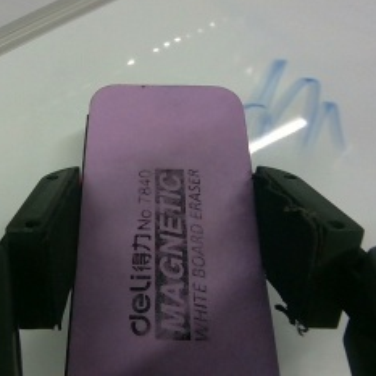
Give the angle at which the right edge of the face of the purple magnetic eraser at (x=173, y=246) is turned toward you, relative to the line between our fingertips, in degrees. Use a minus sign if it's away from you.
0

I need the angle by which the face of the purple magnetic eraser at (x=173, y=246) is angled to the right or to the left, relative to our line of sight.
6 deg right.

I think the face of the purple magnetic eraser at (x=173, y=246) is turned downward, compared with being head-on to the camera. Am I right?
No.

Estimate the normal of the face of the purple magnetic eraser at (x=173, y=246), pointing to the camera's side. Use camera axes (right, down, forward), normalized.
[0.14, -0.42, -0.90]

